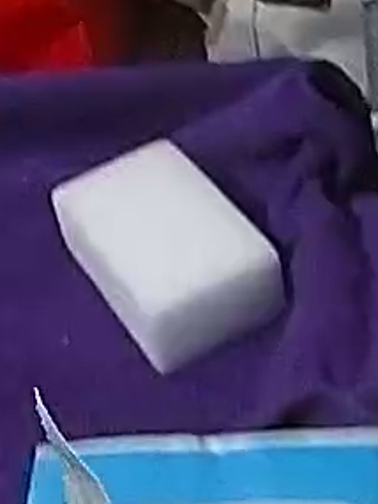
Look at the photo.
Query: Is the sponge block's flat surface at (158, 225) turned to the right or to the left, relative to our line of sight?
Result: left
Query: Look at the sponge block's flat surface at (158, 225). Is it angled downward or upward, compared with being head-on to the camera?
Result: up
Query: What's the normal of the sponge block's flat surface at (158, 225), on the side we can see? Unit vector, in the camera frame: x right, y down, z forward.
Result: [-0.18, -0.74, -0.65]
